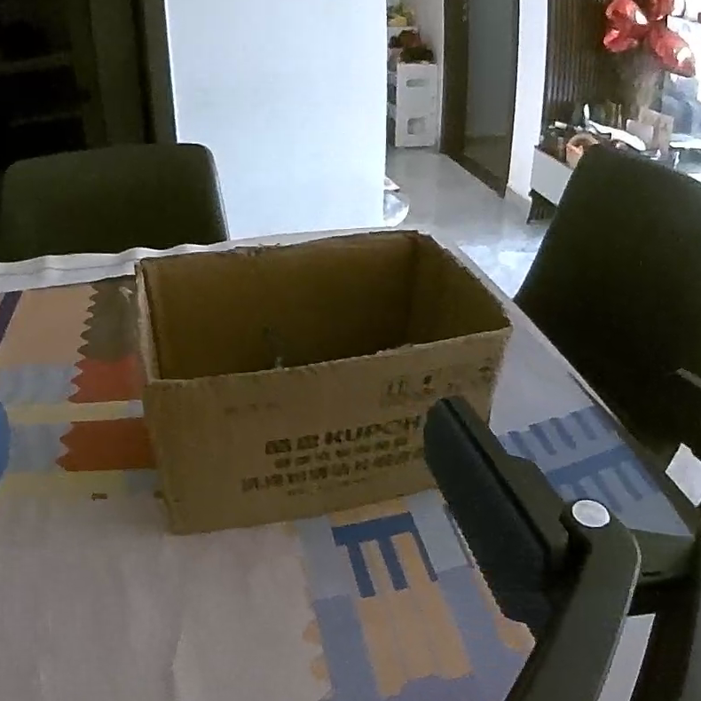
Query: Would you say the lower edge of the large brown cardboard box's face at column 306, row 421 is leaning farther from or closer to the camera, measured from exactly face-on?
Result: Farther.
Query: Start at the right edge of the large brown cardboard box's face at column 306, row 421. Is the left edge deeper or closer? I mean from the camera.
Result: Closer.
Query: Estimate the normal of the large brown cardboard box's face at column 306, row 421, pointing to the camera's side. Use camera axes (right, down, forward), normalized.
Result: (0.31, 0.60, -0.74)
